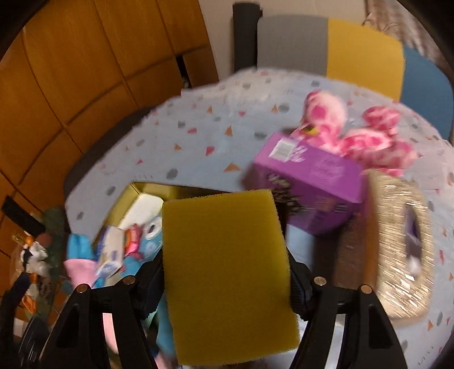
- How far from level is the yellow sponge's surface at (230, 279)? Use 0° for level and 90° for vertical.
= 11 degrees
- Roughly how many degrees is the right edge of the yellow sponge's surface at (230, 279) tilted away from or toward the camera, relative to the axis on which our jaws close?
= 6 degrees toward
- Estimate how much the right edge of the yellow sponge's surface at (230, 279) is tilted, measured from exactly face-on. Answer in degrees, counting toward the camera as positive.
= 3
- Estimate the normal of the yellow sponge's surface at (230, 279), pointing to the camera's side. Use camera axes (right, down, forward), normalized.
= [-0.08, -0.49, -0.87]
